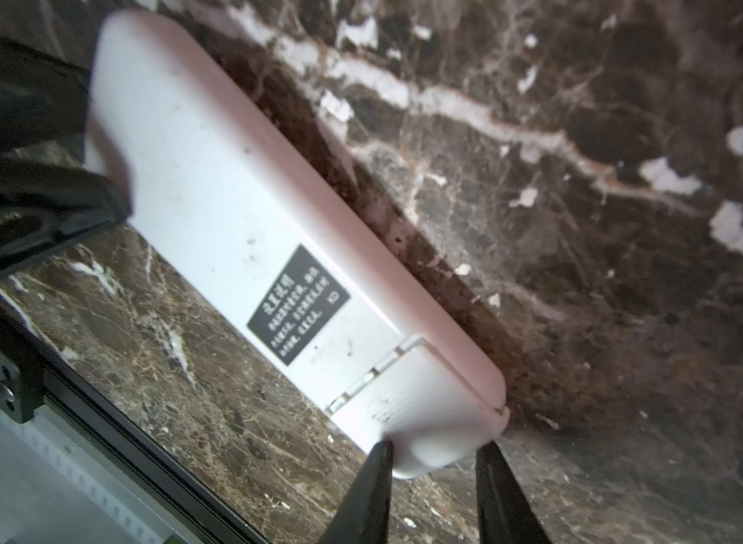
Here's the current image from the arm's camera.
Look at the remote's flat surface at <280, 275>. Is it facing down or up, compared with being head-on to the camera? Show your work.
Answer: Normal (right, down, forward): (-0.44, 0.34, -0.83)
Result: Down.
